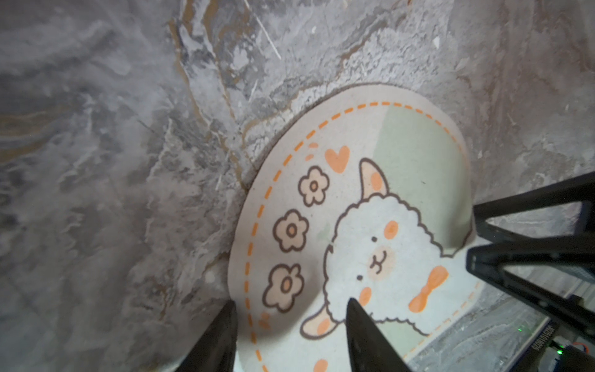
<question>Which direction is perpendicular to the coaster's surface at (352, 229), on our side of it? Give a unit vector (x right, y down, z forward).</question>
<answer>x=0.40, y=0.14, z=-0.90</answer>
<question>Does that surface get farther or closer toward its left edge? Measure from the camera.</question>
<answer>closer</answer>
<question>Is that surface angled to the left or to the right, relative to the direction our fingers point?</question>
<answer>right</answer>
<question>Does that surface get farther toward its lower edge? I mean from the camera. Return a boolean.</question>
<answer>true</answer>
